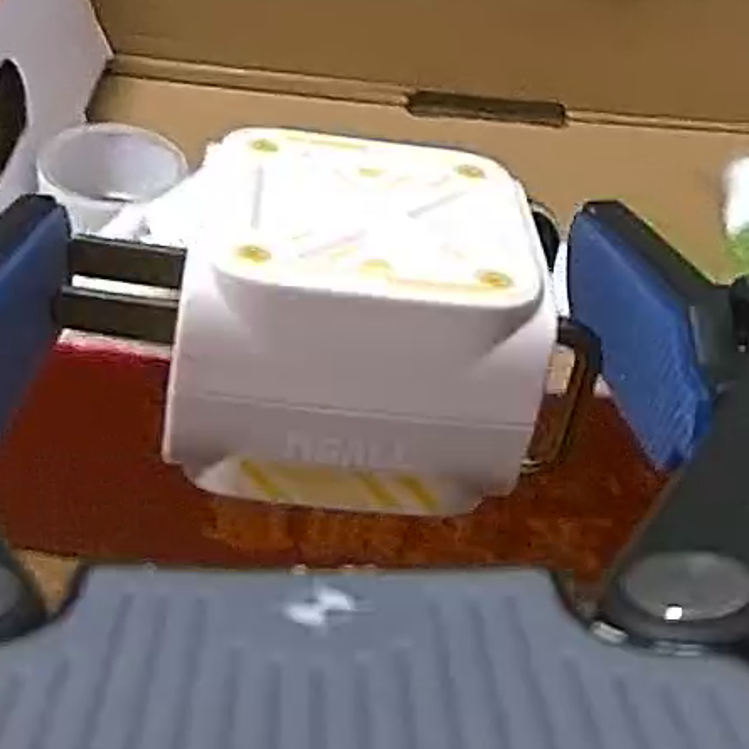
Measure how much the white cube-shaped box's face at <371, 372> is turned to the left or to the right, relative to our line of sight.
1 degree to the left

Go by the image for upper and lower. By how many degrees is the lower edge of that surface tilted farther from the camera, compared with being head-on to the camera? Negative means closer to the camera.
31

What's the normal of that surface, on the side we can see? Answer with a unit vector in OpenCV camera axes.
[-0.02, 0.52, -0.85]

